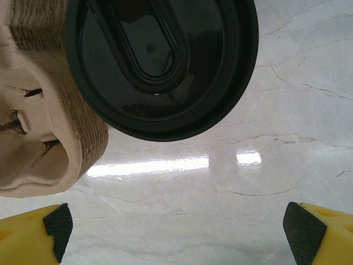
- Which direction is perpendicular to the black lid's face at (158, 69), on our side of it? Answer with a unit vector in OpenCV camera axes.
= [-0.13, 0.33, -0.93]
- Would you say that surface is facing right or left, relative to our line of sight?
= Left
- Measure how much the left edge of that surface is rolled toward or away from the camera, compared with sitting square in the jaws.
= 8° away from the camera
